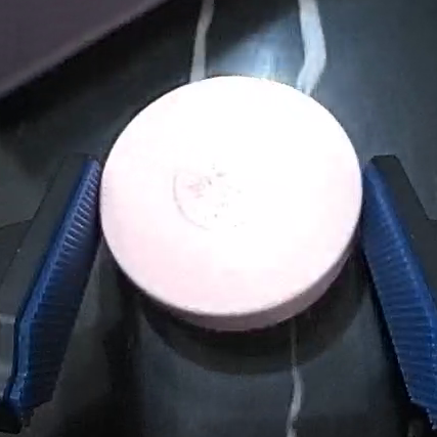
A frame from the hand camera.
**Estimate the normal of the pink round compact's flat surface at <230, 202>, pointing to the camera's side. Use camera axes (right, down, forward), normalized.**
[-0.10, -0.33, -0.94]

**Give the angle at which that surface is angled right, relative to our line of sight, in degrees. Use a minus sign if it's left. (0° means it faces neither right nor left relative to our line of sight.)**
-5

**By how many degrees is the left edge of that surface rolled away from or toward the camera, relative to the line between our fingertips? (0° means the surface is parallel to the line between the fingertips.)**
5 degrees away from the camera

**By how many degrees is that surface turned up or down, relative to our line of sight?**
21 degrees up

